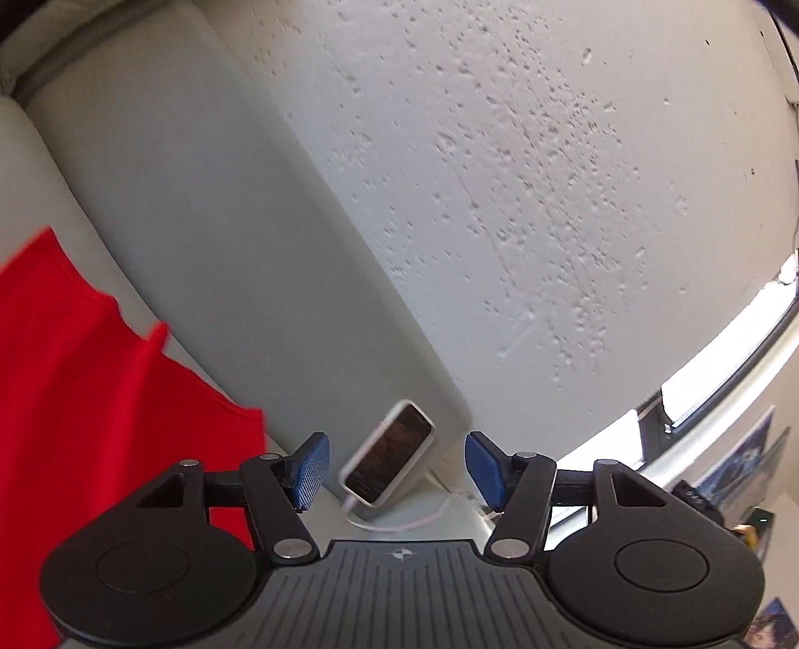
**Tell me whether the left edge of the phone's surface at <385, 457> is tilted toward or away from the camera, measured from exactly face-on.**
Toward

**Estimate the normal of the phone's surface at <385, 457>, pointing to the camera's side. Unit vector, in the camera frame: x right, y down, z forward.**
x=0.49, y=-0.02, z=-0.87

